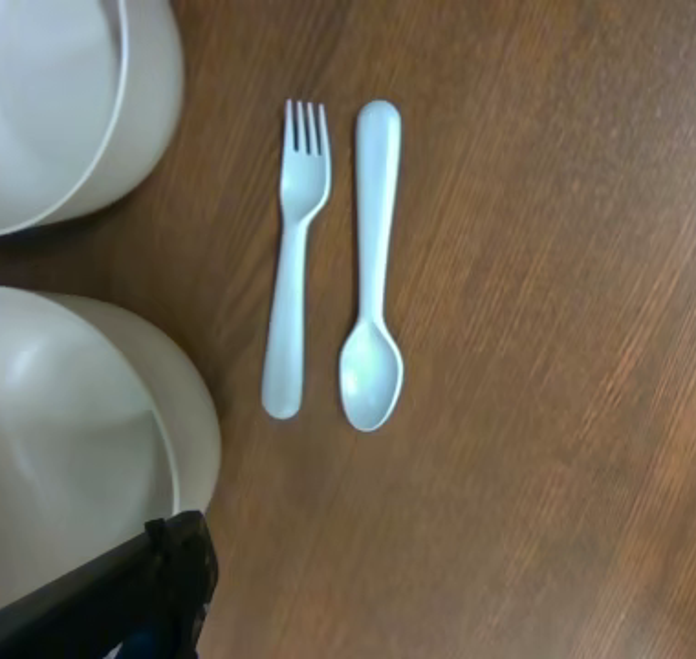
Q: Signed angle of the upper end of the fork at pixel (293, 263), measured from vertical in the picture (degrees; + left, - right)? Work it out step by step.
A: Ends: upper (309, 103); lower (277, 418)
Result: -6
